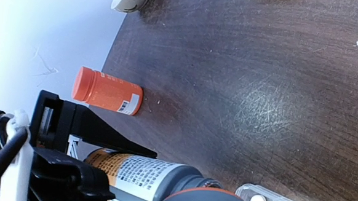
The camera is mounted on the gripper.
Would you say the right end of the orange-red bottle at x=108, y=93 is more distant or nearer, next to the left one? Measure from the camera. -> More distant
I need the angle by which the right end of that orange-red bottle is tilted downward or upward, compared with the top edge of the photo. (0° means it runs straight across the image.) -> Down by 18 degrees
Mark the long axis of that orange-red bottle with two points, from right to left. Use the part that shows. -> x=141, y=103 and x=75, y=82
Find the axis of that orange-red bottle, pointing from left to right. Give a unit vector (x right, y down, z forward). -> (0.76, 0.28, 0.59)
